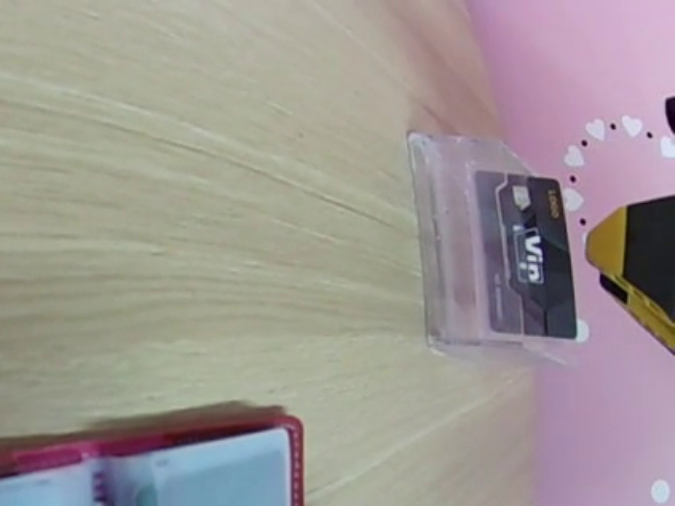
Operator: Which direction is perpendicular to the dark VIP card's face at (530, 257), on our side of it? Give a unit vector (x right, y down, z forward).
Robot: [0.32, -0.18, -0.93]
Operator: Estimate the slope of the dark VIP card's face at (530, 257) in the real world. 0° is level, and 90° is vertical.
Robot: 44 degrees
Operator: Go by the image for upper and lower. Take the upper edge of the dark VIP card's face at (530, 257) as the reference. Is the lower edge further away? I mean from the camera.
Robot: no
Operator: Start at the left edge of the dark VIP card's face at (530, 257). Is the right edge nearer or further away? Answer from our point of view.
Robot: further away
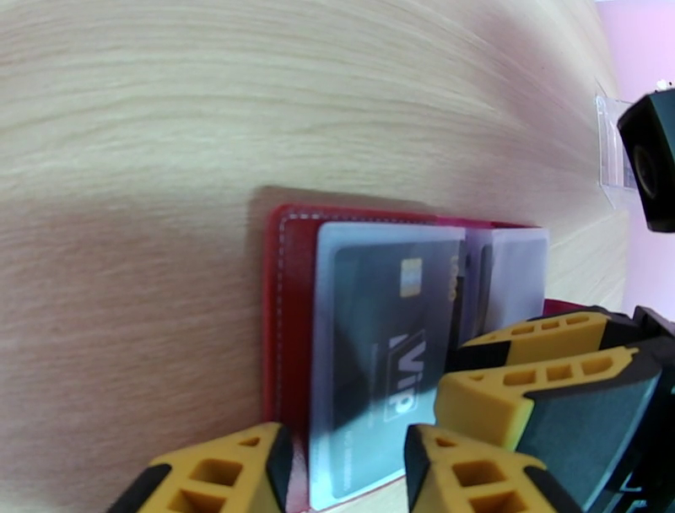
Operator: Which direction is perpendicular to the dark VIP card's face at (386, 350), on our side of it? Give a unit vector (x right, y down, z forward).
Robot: [0.55, 0.12, -0.83]
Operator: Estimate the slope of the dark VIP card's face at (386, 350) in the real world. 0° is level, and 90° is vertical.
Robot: 1 degree
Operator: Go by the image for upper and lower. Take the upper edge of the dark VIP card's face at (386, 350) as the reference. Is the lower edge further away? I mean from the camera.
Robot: yes
